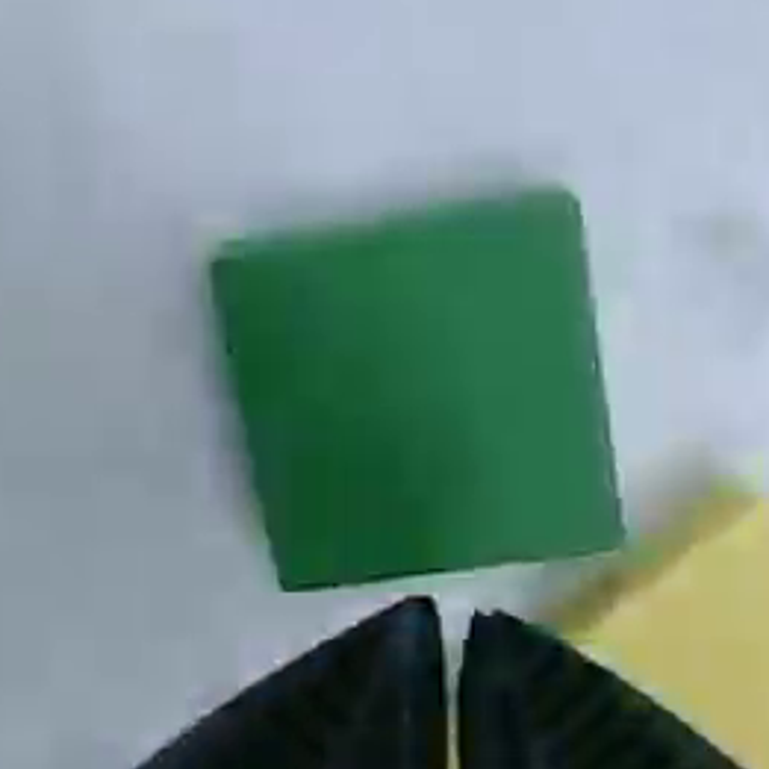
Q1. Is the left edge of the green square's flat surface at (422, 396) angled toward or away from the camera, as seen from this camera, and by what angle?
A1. Away from the camera by 6 deg

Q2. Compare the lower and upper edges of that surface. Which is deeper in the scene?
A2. The lower edge

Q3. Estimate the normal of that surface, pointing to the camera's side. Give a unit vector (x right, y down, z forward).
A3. [-0.13, 0.28, -0.95]

